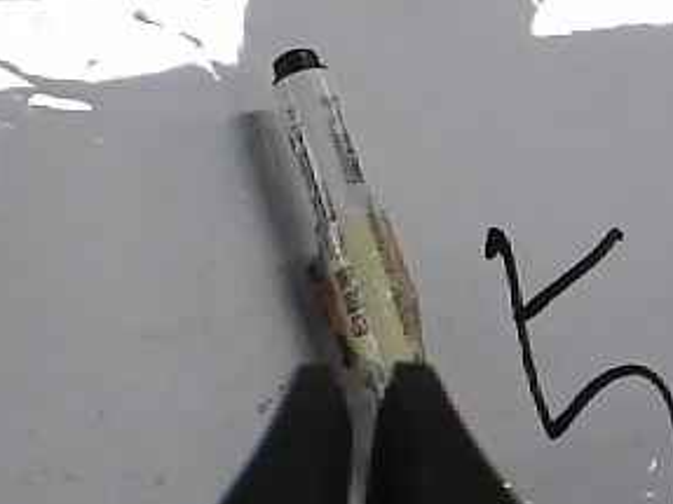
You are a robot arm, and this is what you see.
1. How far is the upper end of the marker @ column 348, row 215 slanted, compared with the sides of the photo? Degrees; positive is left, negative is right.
18
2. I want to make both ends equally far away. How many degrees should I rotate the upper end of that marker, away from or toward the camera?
Turn it 10 deg toward the camera
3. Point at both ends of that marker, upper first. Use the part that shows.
column 294, row 49 and column 403, row 385
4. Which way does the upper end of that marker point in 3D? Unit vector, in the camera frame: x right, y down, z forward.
[-0.30, -0.94, 0.14]
